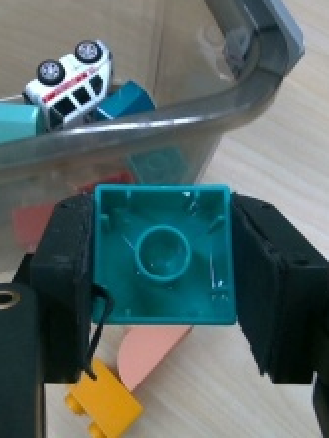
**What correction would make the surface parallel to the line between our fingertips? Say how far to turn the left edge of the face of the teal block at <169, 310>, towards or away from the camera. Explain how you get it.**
Normal (right, down, forward): x=0.05, y=-0.28, z=-0.96
Line between the fingertips: x=1.00, y=0.00, z=0.10
Result: turn it towards the camera by 2°

